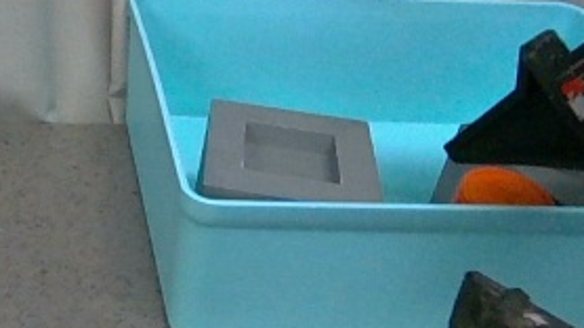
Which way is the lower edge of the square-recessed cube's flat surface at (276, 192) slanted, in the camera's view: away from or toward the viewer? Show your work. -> Normal (right, down, forward): x=0.22, y=-0.82, z=-0.52
Result: toward the viewer
